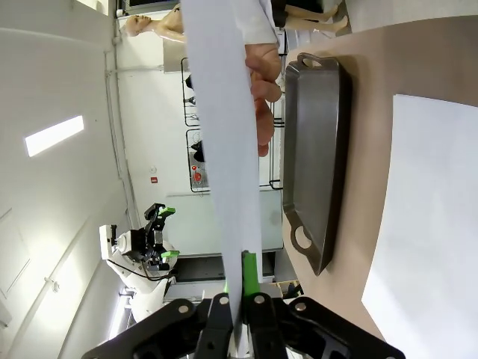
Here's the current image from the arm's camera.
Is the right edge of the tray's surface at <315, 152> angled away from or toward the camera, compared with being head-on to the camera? Toward
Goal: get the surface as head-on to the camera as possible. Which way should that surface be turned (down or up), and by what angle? Turn it 6° up
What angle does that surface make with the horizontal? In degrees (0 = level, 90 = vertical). 0°
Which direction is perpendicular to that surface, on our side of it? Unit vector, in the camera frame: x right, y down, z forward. x=-0.99, y=0.07, z=-0.08
